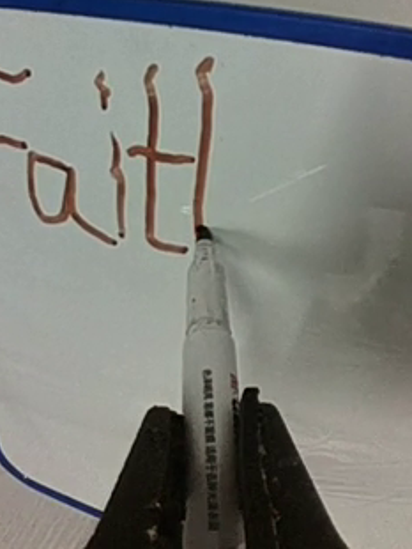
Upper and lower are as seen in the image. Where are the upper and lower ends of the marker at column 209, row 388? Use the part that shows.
column 205, row 227 and column 212, row 548
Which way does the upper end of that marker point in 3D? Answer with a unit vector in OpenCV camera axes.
[-0.01, -0.57, 0.82]
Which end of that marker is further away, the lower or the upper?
the upper end
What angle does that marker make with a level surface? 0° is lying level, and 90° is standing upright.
32 degrees
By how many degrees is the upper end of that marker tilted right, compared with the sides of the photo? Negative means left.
-1
